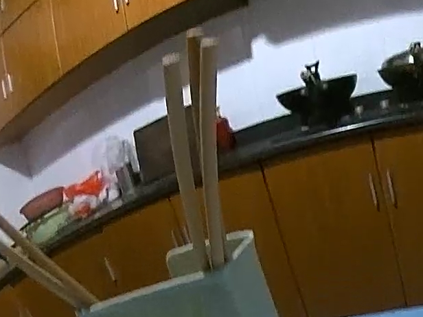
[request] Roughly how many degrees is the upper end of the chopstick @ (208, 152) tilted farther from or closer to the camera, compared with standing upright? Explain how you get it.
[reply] Ends: upper (207, 37); lower (220, 267)
Axis, lower to upper (right, down, forward): [-0.09, -0.86, -0.50]
Up: [-0.31, -0.95, -0.02]
Result: closer by 29°
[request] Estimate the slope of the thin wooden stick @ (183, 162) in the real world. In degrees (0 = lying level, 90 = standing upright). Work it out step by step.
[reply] Ends: lower (204, 270); upper (171, 54)
Axis, upper to lower (right, down, forward): [0.14, 0.88, 0.44]
Up: [-0.31, -0.95, -0.02]
Result: 63°
